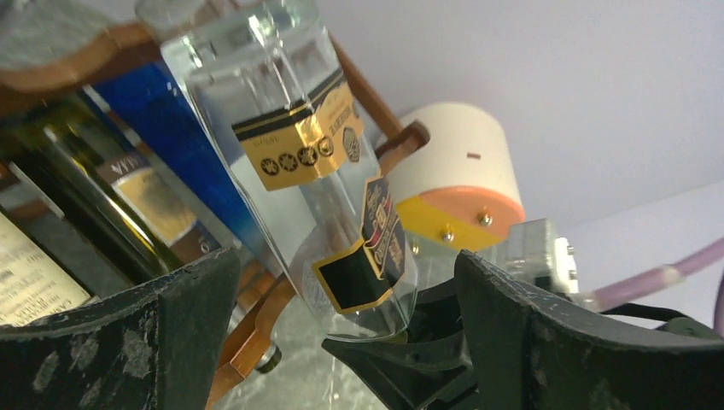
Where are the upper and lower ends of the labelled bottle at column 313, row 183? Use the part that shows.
column 233, row 11 and column 386, row 339
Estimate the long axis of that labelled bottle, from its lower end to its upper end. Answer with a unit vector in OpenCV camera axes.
x=-0.34, y=-0.83, z=-0.44
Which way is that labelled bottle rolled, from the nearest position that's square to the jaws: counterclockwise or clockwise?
CCW
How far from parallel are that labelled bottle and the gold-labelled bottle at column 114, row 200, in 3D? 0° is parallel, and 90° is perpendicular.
20 degrees
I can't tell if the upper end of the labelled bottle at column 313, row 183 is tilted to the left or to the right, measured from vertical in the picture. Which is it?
left
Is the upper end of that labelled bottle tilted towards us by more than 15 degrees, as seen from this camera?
yes
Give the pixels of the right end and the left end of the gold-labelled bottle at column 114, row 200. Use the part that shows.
column 188, row 272 and column 21, row 111
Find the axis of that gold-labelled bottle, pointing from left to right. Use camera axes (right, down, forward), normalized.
x=0.62, y=0.75, z=0.24
